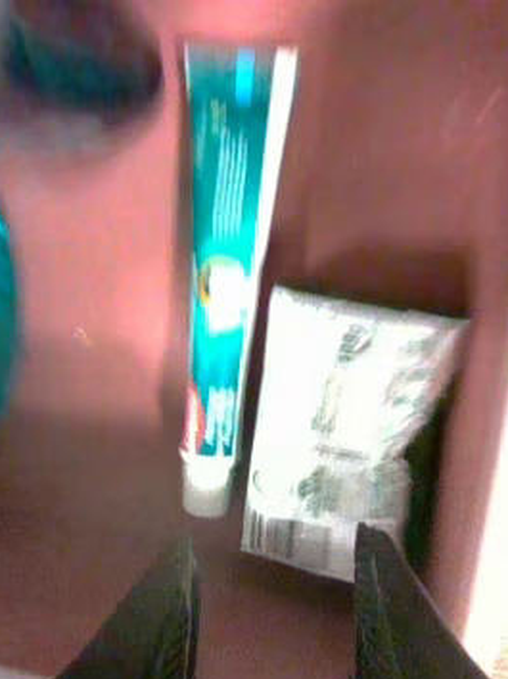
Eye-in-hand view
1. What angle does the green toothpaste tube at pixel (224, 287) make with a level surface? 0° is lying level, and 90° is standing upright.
6°
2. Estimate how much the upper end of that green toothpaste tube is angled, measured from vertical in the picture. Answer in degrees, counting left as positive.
-5
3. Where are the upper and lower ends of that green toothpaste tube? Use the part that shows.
(244, 44) and (205, 517)
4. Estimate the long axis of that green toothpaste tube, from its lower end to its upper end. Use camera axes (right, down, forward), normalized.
[0.09, -0.99, -0.12]
